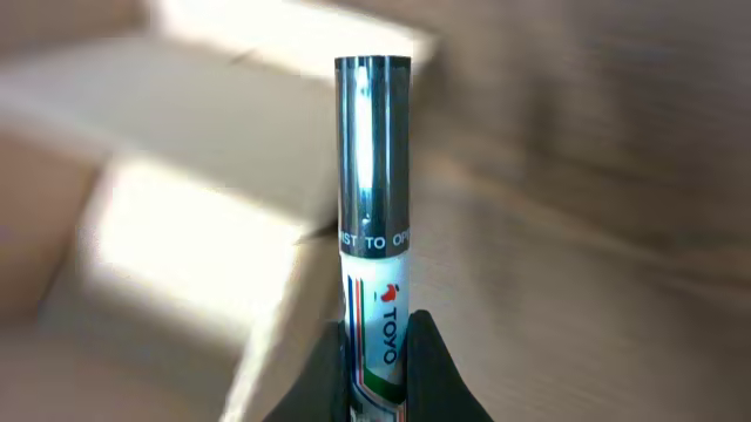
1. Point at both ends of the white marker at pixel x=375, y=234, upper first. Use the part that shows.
x=374, y=57 and x=377, y=421
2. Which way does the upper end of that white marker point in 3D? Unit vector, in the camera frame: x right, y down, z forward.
x=-0.01, y=-0.98, z=-0.18
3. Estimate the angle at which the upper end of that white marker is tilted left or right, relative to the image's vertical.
0 deg
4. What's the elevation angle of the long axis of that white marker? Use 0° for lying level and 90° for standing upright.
15 deg
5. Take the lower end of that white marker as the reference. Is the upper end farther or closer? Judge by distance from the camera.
closer
